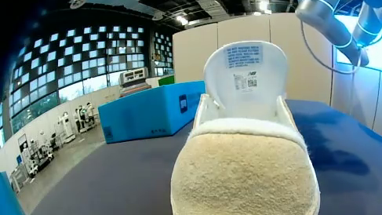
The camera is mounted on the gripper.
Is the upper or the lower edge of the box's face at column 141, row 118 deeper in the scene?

The lower edge.

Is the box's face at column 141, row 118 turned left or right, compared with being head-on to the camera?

Left.

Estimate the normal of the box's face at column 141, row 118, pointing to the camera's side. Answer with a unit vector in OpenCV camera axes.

[-0.34, 0.21, -0.92]

